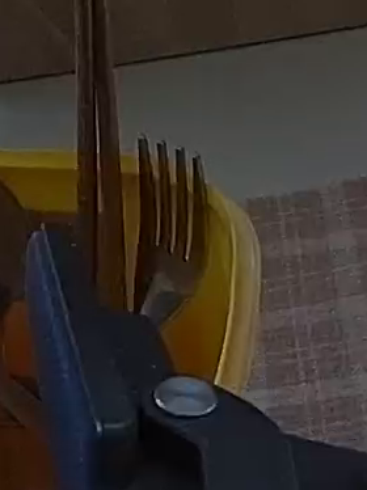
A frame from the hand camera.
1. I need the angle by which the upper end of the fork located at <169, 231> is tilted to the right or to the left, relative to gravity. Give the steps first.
Ends: upper <171, 138>; lower <163, 324>
Axis, lower to upper (right, down, forward): [0.03, -0.87, -0.50]
Up: [-0.08, -0.63, -0.77]
Result: to the right by 9 deg
